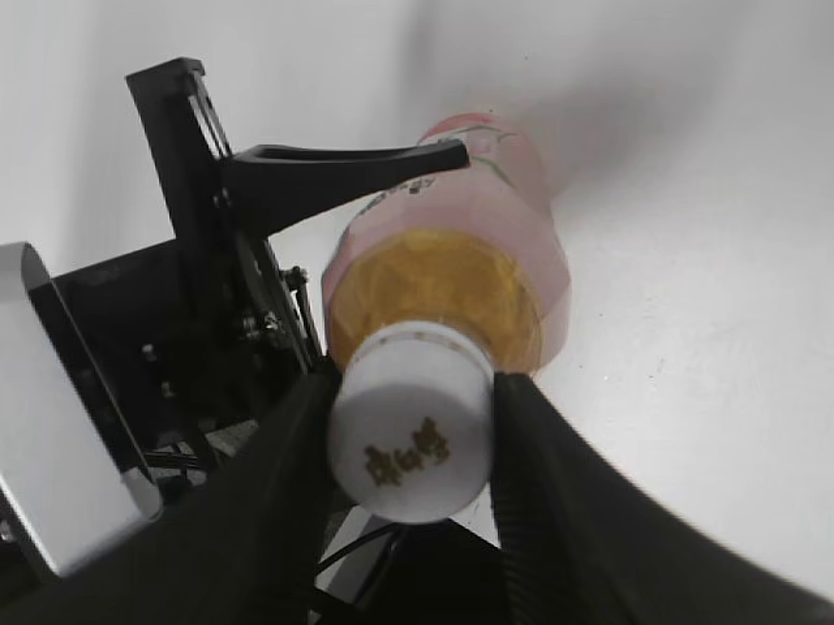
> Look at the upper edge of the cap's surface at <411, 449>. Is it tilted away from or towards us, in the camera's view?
Towards.
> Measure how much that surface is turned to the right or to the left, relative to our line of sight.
6° left.
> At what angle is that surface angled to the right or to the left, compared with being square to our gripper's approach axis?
6° left.
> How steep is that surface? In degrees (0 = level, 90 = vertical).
25°.
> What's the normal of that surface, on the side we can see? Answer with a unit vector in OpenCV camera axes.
x=-0.08, y=0.28, z=-0.96
